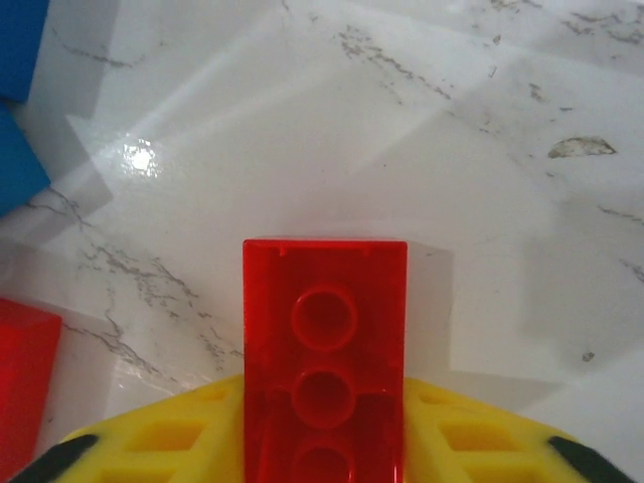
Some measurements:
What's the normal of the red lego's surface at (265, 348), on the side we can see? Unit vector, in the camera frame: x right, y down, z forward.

[-0.01, 0.05, -1.00]

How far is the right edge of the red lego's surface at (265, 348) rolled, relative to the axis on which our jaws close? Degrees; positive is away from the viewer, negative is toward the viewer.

0

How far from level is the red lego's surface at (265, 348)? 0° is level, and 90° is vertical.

4°

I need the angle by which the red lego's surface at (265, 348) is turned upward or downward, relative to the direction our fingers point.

21° up

